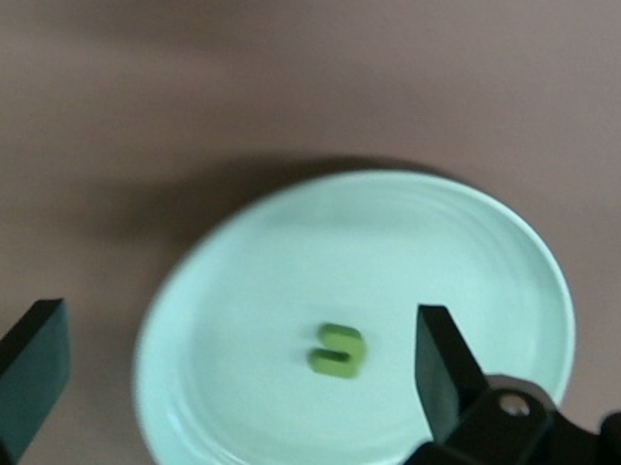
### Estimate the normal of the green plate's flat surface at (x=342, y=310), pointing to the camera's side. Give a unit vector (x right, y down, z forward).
[0.14, 0.46, -0.87]

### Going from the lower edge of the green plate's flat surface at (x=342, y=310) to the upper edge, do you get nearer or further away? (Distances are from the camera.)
Nearer.

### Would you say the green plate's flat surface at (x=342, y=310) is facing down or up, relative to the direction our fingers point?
Down.

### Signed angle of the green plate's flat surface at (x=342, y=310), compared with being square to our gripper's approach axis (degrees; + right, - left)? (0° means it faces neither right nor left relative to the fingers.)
5

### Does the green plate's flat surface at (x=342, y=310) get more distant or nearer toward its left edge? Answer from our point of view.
Nearer.

